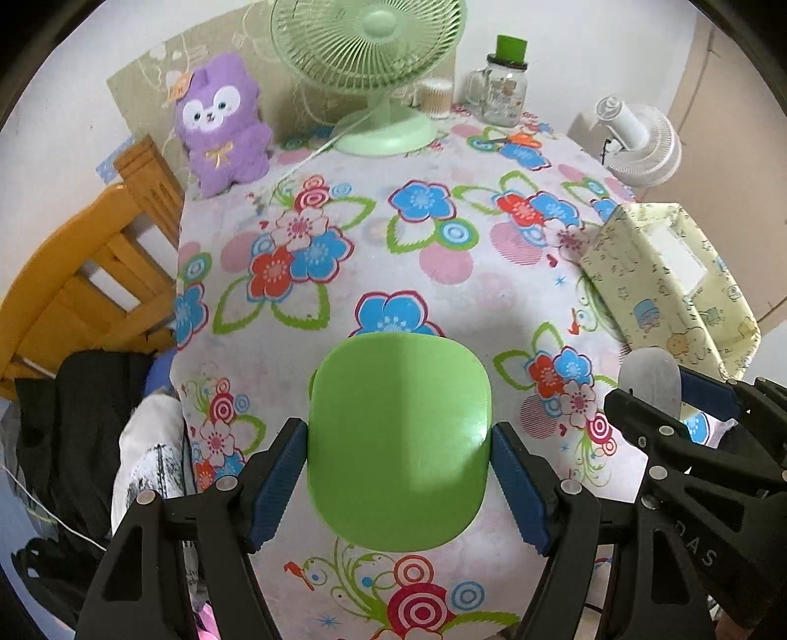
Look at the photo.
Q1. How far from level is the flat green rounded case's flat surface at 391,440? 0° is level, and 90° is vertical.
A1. 9 deg

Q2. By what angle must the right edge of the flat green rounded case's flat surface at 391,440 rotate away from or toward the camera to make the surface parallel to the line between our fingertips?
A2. turn it away from the camera by 3 deg

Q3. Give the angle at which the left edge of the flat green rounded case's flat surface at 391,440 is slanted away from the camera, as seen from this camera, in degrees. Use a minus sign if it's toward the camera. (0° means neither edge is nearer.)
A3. 3

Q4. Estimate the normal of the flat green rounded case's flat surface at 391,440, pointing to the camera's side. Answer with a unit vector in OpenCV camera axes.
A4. [-0.05, -0.32, -0.94]

